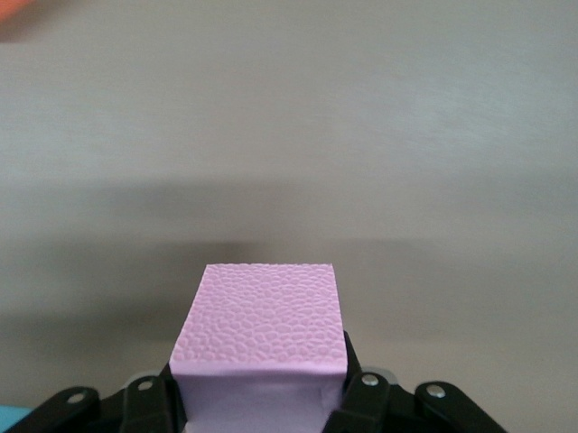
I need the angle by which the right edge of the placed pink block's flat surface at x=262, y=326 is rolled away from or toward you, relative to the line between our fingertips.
1 deg away from me.
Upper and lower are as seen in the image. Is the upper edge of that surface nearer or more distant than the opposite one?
More distant.
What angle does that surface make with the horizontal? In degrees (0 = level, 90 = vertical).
74 deg.
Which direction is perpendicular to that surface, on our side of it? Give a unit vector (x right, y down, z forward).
[0.00, -0.90, -0.43]
